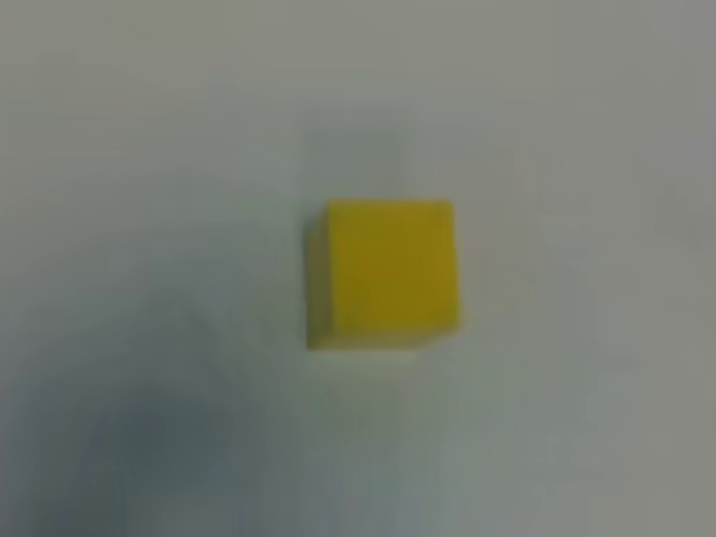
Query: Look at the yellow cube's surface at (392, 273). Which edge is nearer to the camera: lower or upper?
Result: lower
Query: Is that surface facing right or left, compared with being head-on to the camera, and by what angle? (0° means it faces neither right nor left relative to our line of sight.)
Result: 16 degrees right
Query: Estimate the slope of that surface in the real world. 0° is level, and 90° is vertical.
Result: 1 degree
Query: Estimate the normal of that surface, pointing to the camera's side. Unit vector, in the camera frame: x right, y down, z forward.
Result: x=0.23, y=-0.27, z=-0.94
